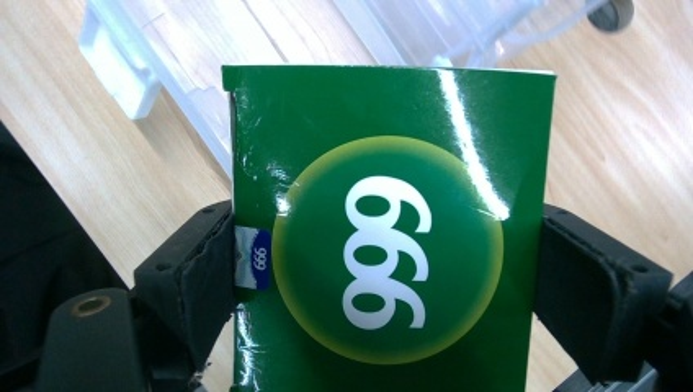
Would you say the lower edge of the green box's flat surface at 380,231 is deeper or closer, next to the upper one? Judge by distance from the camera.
deeper

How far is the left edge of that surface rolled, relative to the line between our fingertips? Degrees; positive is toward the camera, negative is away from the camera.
-3

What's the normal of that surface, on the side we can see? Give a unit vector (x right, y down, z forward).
(-0.04, 0.13, -0.99)

